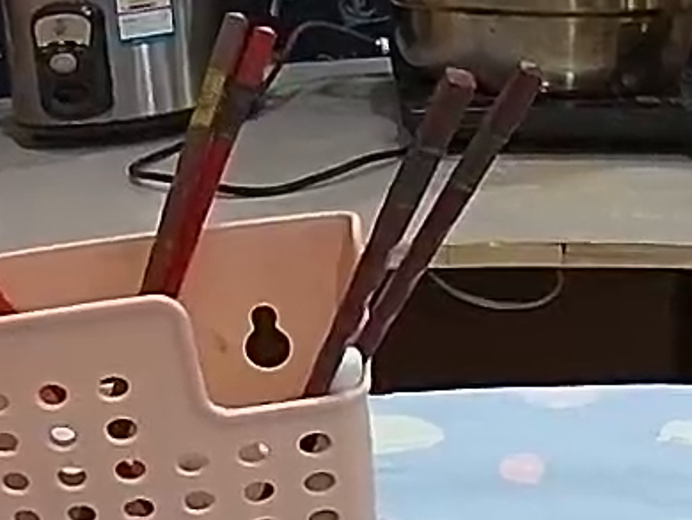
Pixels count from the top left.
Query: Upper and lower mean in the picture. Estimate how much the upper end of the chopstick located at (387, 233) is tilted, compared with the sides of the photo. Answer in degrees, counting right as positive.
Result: 26
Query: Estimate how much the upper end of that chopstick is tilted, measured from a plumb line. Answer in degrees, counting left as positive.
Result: -24
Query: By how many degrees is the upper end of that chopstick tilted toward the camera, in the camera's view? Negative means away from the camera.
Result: 38
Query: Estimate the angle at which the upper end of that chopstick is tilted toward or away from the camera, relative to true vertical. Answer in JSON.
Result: {"direction": "toward", "degrees": 22}
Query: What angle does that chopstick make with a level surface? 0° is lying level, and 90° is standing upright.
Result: 59 deg
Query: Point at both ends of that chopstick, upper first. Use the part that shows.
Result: (465, 71) and (310, 397)
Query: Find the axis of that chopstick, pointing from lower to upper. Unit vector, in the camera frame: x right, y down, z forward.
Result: (0.31, -0.71, -0.63)
